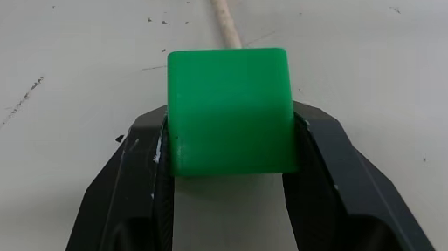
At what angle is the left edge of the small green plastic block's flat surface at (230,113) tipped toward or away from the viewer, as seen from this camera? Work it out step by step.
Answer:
Normal (right, down, forward): (0.02, -0.21, -0.98)
Result: toward by 3°
